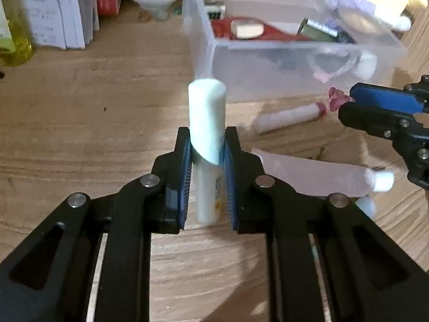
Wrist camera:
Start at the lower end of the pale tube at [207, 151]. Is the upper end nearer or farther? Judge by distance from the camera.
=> Nearer.
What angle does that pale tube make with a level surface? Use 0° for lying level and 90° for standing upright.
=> 67 degrees.
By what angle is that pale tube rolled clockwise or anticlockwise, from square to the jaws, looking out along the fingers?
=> 0 degrees.
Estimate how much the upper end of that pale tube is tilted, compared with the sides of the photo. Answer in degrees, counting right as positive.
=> 0
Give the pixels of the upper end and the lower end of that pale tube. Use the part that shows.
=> [208, 78] and [207, 223]
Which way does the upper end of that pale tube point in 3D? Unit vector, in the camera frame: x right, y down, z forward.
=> [0.02, -0.73, -0.69]
